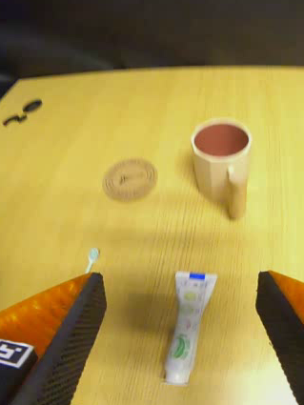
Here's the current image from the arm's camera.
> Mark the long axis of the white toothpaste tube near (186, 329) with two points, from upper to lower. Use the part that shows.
(197, 272) and (174, 385)
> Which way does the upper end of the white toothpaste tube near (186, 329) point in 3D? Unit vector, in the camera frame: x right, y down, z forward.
[0.22, -0.79, 0.58]
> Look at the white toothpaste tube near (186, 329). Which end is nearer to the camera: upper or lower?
The lower end.
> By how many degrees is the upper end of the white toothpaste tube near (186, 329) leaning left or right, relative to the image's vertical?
11 deg right.
